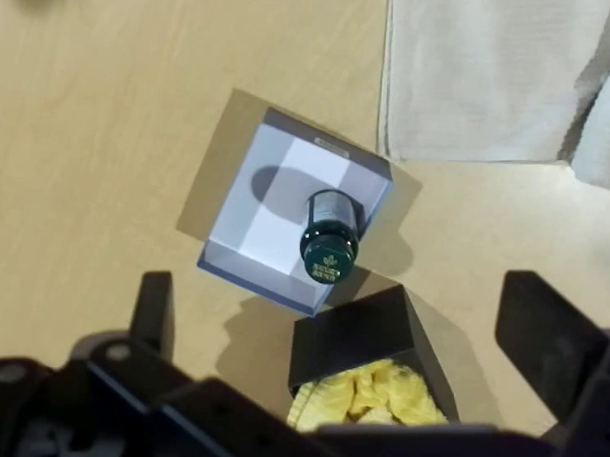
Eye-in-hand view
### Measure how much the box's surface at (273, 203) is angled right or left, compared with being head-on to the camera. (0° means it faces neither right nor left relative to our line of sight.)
Left by 6°.

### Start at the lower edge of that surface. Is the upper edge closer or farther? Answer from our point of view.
Closer.

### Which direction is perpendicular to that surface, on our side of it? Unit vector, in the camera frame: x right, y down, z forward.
x=-0.05, y=0.42, z=-0.91

